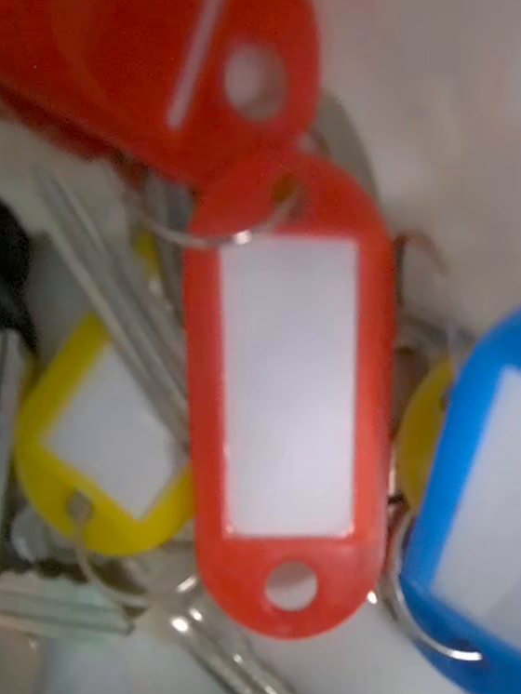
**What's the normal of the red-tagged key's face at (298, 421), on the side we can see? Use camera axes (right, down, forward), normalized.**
x=-0.18, y=0.02, z=-0.98

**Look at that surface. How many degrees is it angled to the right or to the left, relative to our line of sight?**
To the left by 8 deg.

